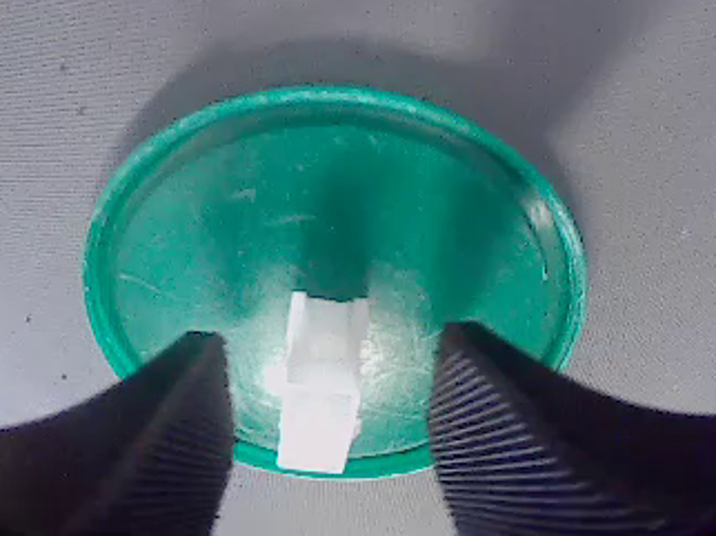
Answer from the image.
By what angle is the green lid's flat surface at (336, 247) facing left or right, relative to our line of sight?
Left by 4 degrees

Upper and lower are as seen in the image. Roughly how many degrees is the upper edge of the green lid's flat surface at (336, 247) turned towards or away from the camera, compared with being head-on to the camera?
Towards the camera by 26 degrees

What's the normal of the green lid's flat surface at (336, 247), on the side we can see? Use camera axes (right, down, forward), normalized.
[-0.03, 0.47, -0.88]

